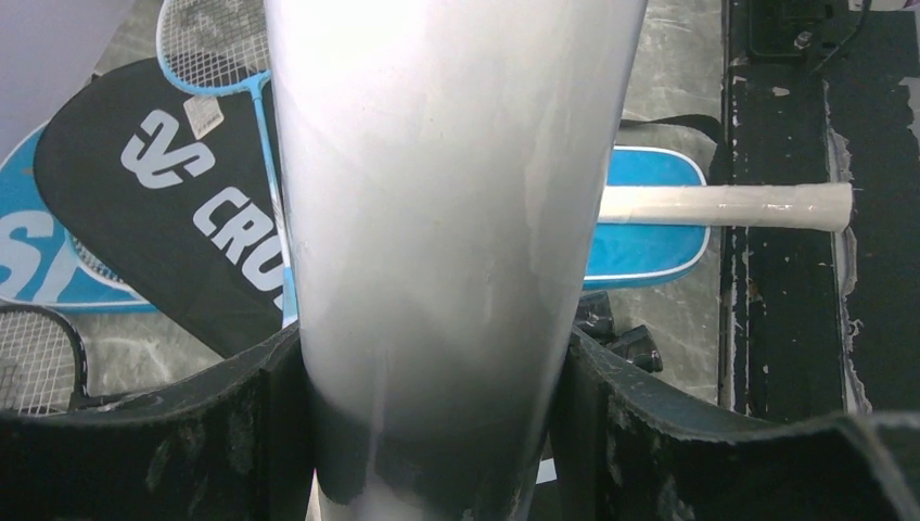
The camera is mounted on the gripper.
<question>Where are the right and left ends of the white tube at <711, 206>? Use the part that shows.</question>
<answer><851, 207> and <598, 204></answer>
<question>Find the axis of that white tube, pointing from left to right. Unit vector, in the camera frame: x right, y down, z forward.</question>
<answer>(0.93, 0.05, -0.35)</answer>
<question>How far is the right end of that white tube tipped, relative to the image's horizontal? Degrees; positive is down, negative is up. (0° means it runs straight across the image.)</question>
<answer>1</answer>
